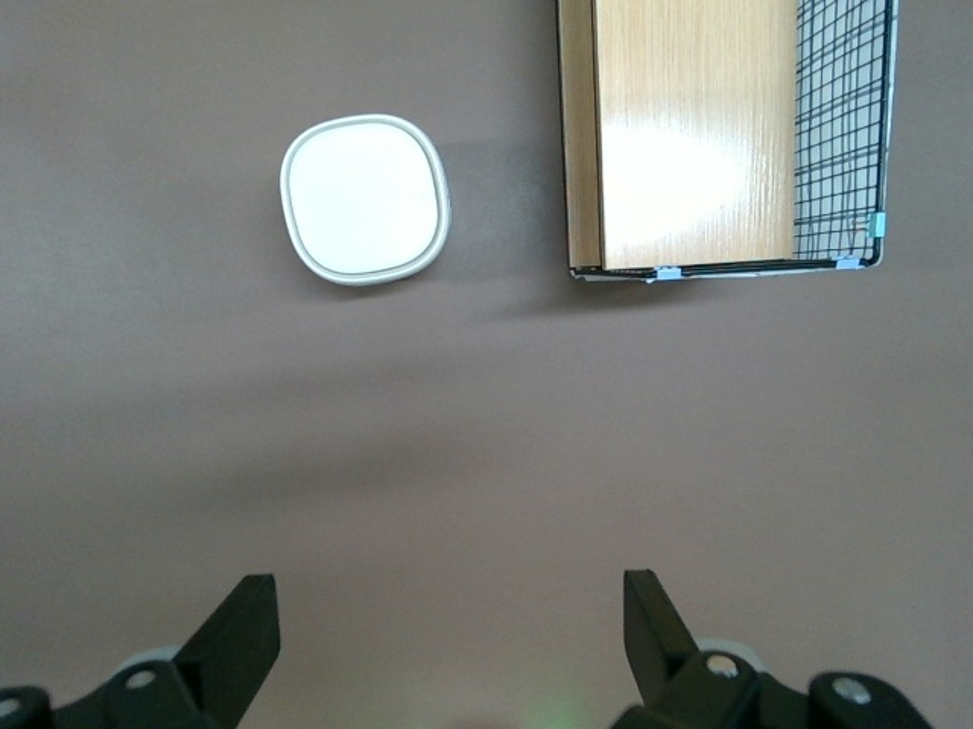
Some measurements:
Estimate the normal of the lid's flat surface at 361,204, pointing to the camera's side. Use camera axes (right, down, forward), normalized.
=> (0.07, 0.12, -0.99)
